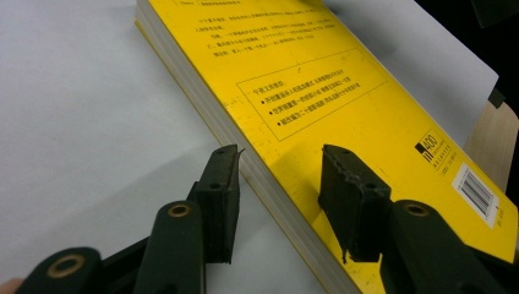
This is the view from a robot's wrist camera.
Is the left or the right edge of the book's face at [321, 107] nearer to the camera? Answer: left
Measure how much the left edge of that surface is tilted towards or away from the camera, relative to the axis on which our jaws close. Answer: 24° towards
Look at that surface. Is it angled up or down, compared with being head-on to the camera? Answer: up
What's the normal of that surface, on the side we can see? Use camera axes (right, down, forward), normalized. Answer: x=0.40, y=-0.46, z=-0.79
